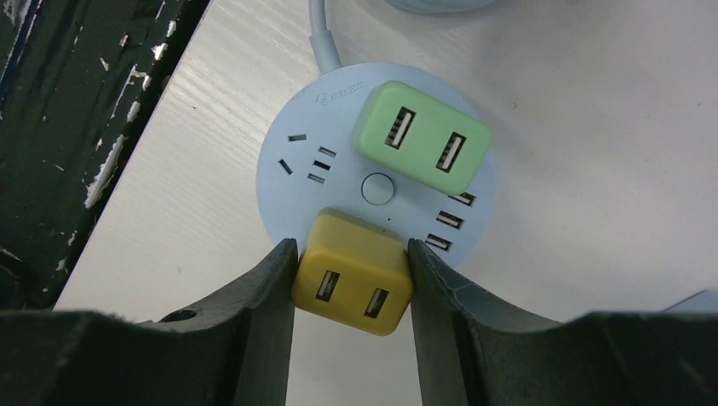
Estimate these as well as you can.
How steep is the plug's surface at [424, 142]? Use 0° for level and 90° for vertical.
1 deg.
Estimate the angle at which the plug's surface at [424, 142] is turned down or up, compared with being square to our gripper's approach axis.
Up by 36 deg.
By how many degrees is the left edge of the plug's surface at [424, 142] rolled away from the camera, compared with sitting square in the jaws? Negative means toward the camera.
0
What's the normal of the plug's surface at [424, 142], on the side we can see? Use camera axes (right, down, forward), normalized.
(0.01, 0.25, -0.97)
